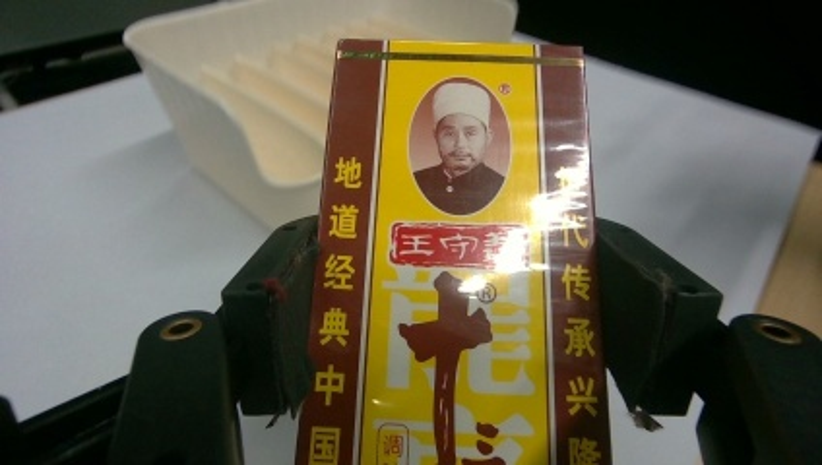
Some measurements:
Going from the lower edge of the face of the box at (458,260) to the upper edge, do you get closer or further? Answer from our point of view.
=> Further
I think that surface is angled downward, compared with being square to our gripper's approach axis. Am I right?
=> No
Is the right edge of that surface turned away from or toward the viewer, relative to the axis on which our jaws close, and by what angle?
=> Toward the viewer by 2°
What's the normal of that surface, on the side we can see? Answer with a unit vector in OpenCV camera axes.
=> [-0.03, -0.28, -0.96]
